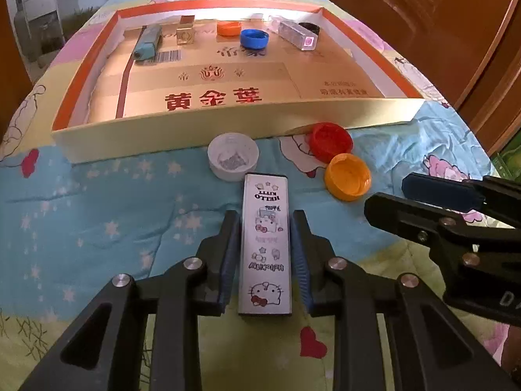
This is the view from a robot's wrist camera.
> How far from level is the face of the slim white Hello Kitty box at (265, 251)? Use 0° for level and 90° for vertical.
2°
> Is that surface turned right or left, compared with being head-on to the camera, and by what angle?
8° right
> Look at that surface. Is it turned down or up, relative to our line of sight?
Up
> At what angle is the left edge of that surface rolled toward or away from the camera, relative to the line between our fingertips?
7° toward
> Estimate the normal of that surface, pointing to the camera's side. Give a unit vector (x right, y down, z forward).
x=0.11, y=-0.46, z=-0.88
